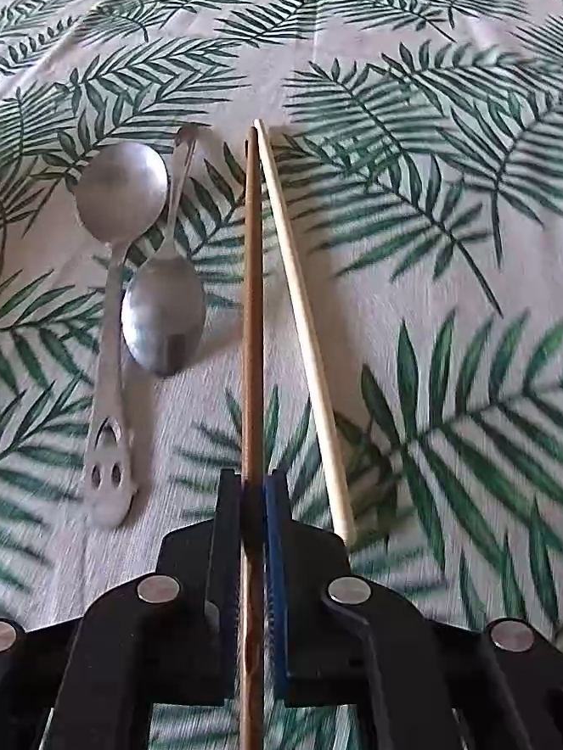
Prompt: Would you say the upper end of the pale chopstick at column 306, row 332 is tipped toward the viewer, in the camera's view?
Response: no

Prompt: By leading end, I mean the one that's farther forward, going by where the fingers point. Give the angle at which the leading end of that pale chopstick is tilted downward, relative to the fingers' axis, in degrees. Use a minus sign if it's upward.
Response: -44

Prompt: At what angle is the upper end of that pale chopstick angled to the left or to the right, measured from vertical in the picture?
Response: left by 12 degrees

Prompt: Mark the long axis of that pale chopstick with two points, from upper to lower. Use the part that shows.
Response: column 258, row 119 and column 348, row 547

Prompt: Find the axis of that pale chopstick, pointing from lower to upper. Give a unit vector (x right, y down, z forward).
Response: [-0.15, -0.87, 0.48]

